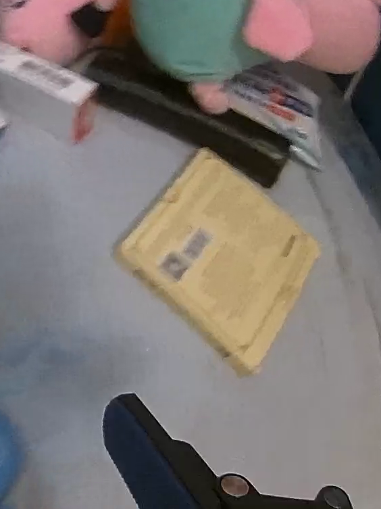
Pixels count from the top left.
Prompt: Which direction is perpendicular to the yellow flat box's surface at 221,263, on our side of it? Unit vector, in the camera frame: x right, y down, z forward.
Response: (0.31, -0.41, -0.86)

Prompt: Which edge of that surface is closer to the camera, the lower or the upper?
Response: lower

